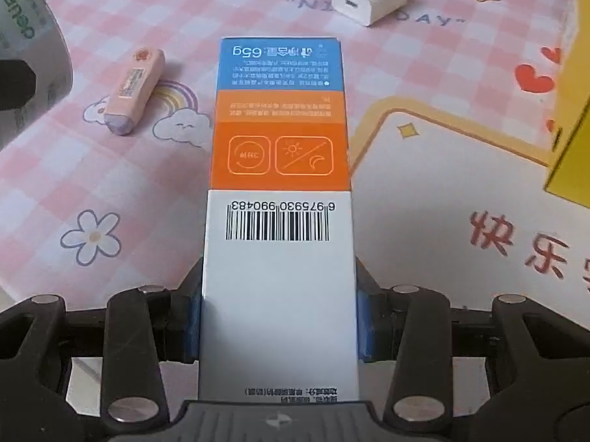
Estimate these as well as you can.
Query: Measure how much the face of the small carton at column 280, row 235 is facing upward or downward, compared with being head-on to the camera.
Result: Up by 18 deg.
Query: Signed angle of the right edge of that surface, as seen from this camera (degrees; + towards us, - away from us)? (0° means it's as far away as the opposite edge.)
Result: -1
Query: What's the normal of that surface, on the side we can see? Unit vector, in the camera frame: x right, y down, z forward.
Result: [0.05, -0.34, -0.94]
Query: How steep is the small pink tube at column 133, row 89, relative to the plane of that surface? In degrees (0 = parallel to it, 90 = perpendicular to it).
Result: 5 deg.
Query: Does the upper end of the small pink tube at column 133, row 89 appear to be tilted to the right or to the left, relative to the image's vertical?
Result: Right.
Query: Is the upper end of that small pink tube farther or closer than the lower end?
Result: Farther.
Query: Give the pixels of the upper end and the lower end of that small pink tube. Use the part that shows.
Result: column 153, row 46 and column 113, row 132
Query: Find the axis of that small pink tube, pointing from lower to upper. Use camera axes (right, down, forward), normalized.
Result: [0.17, -0.89, 0.42]
